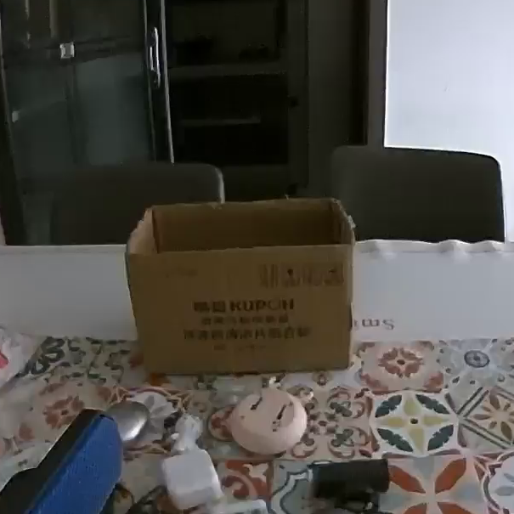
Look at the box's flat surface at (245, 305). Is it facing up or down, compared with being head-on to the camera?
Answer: down
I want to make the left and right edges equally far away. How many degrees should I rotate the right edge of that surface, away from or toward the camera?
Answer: turn it 2° away from the camera
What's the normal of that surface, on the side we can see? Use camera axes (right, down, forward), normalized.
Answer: x=-0.02, y=0.46, z=-0.89
